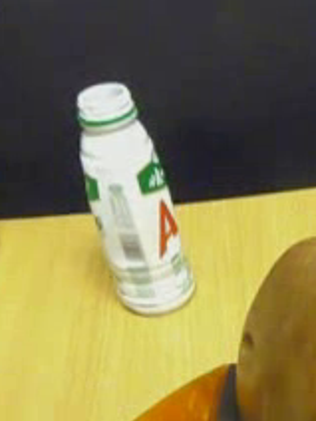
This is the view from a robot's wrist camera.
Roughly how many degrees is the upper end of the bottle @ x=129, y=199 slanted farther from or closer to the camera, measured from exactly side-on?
closer by 25 degrees
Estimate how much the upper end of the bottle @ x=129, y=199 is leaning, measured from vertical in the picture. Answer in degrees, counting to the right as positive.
-16
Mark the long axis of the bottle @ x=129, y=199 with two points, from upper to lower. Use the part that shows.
x=99, y=83 and x=164, y=314
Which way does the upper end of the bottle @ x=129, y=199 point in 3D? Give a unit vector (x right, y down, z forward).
x=-0.20, y=-0.88, z=-0.43
